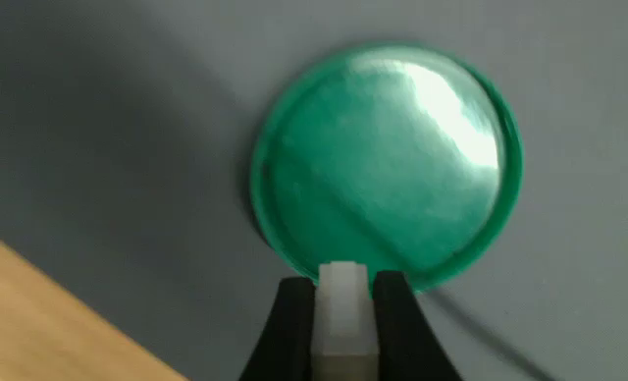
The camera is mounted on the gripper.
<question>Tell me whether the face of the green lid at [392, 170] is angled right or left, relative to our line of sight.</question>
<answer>Right</answer>
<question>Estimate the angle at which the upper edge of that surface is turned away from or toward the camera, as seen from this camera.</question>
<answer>Toward the camera by 20°</answer>
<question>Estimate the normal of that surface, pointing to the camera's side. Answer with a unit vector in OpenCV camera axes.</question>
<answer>x=0.11, y=0.36, z=-0.93</answer>
